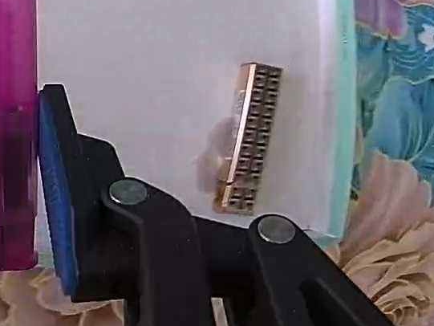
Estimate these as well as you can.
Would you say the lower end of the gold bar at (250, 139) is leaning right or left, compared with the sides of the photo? left
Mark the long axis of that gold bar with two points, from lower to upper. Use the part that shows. (233, 214) and (262, 63)
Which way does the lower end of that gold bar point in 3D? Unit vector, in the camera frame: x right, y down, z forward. [-0.18, 0.98, 0.04]
